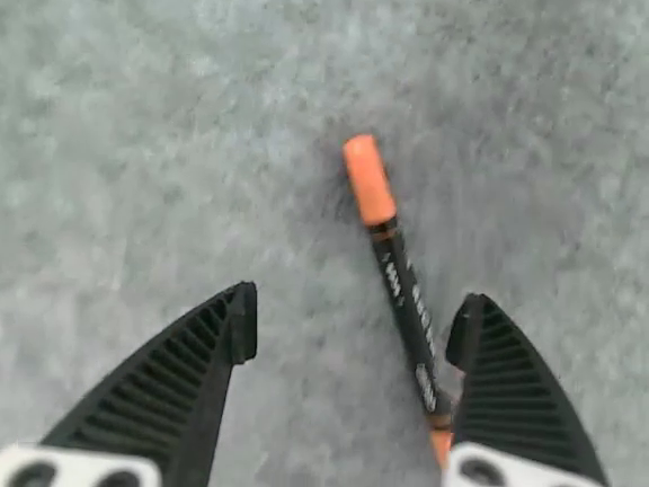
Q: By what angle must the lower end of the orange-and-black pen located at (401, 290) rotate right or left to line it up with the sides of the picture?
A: Turn it left by 16°.
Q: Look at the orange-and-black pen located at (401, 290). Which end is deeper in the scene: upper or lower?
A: Lower.
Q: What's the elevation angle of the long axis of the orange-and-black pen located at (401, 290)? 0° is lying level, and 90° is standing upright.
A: 1°.
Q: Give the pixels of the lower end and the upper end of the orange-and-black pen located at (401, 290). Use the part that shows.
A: (452, 465) and (357, 136)
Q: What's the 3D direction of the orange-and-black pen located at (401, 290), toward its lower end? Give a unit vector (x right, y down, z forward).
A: x=0.29, y=0.92, z=0.27
